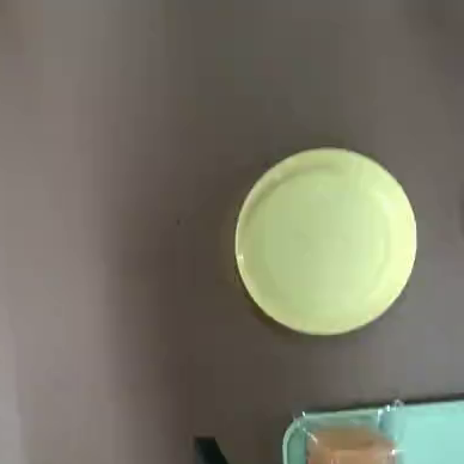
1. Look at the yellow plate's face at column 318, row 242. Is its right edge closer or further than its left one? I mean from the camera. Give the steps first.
Normal (right, down, forward): (0.30, -0.07, -0.95)
Result: Further
